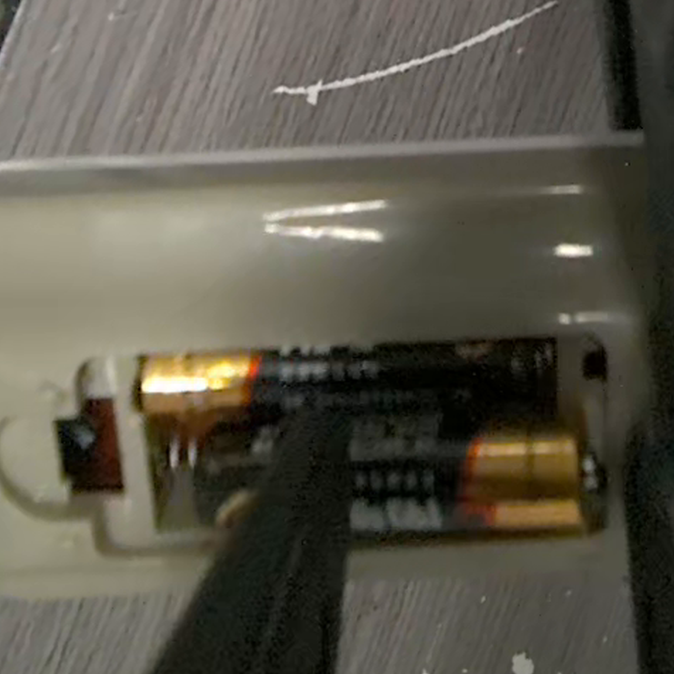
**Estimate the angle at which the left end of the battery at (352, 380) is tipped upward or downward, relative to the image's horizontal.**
Downward by 1°

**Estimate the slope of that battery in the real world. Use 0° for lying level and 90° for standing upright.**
17°

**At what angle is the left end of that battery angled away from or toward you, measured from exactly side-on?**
Away from me by 5°

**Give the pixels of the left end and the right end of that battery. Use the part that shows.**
(136, 384) and (556, 375)

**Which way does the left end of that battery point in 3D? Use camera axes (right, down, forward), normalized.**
x=-0.99, y=-0.01, z=0.11

